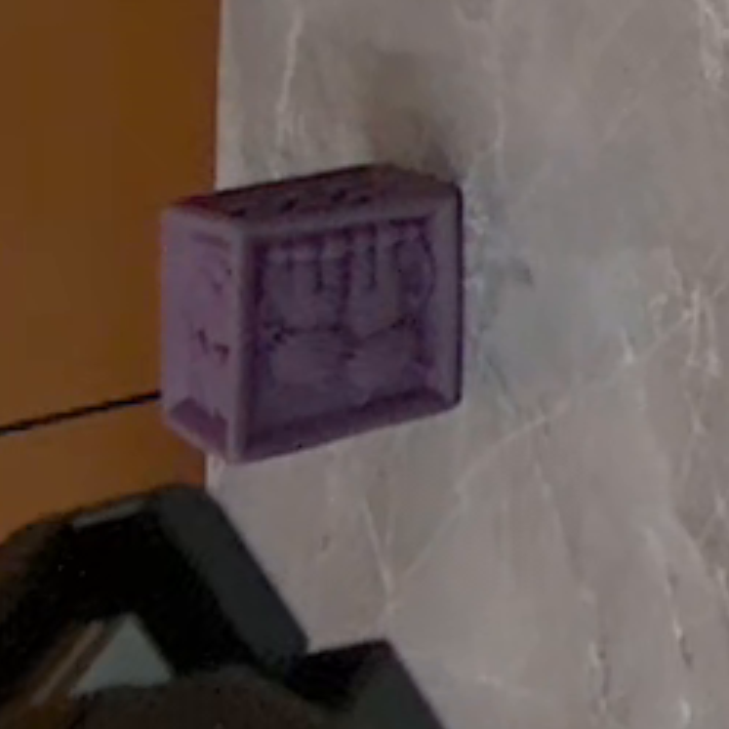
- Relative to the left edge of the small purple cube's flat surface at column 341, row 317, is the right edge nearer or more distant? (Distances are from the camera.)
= More distant
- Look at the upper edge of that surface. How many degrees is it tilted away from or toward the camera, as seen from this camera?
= 13 deg toward the camera
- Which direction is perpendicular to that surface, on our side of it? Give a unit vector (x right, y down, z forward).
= [0.37, 0.22, -0.90]
